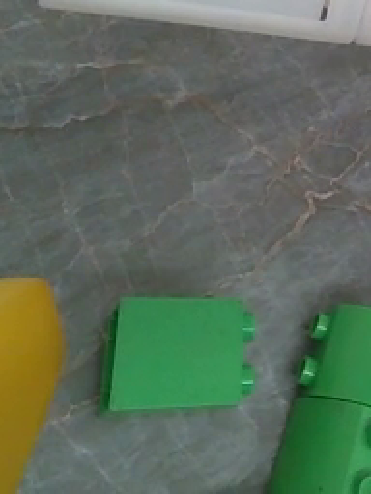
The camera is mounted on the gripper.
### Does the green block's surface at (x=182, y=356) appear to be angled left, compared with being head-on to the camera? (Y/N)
N

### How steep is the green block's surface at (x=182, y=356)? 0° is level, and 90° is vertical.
2 deg.

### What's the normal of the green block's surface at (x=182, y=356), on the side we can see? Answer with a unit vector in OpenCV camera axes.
x=0.15, y=-0.21, z=-0.97

